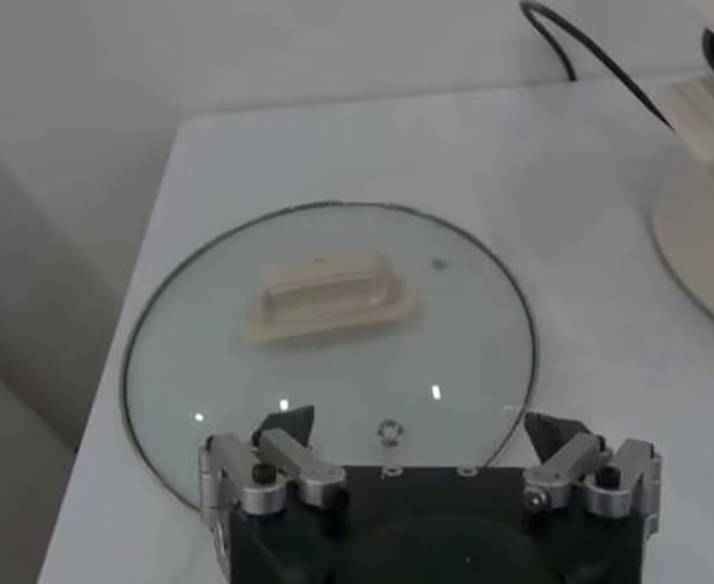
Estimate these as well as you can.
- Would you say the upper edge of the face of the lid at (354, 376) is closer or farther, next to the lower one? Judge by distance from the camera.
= Farther
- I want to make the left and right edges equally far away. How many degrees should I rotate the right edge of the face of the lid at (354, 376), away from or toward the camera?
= Turn it away from the camera by 4°
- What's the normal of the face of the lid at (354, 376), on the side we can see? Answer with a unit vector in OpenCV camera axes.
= (-0.06, -0.66, -0.75)
